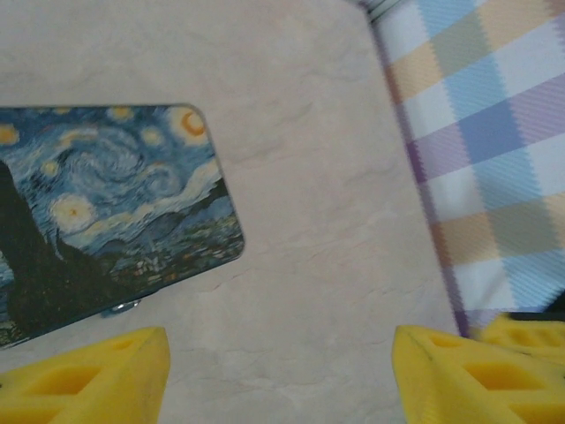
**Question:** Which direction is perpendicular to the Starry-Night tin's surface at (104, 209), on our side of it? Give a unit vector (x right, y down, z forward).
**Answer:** [0.63, -0.25, -0.73]

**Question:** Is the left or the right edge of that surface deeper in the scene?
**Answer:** The right edge.

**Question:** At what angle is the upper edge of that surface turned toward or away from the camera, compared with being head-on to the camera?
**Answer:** 15 degrees away from the camera.

